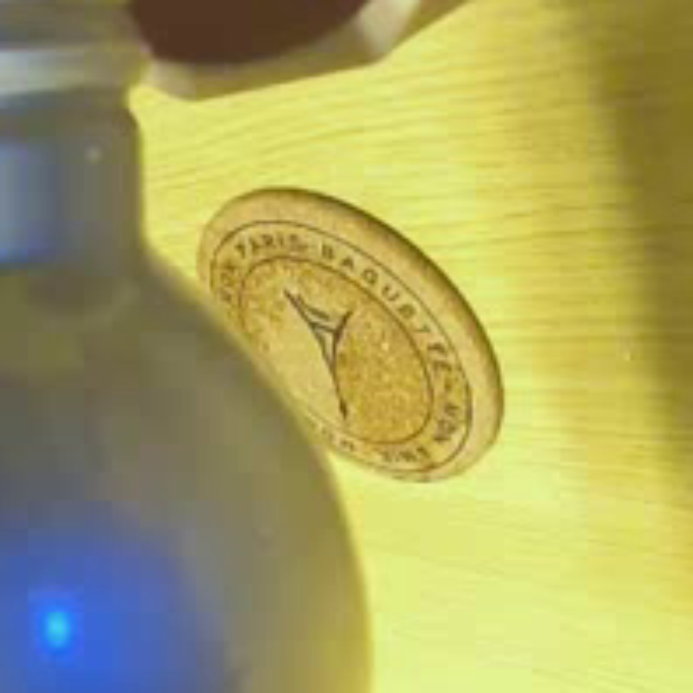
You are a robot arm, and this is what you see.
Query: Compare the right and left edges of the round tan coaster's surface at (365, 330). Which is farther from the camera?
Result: Left
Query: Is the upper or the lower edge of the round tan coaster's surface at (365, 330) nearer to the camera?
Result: Upper
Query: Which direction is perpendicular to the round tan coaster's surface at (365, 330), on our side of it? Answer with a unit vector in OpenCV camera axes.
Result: (-0.56, 0.54, -0.63)
